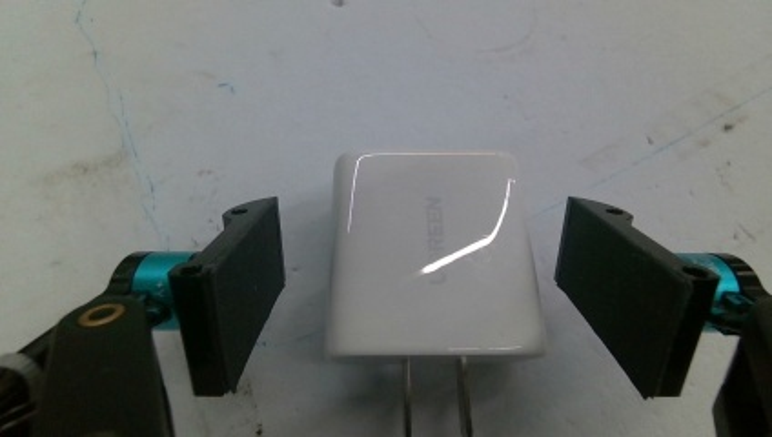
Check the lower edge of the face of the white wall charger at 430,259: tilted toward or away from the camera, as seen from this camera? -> toward
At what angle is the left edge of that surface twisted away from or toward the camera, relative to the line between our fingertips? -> 2 degrees toward
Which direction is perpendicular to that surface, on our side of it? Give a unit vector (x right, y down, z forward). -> [0.03, -0.40, -0.91]
